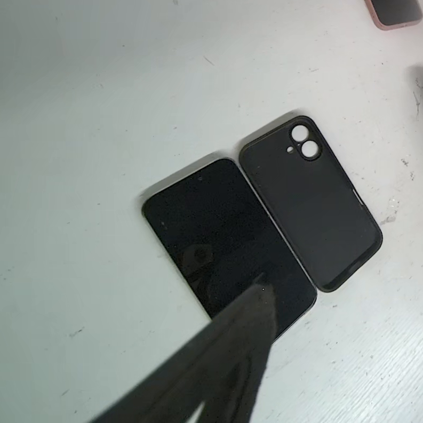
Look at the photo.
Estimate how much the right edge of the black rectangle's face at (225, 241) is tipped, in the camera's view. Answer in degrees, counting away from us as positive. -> 3
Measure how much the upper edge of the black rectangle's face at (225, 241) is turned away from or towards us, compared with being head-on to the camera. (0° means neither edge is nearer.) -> away by 2°
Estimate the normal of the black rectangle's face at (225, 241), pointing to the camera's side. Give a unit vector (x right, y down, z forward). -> x=0.02, y=-0.10, z=-1.00
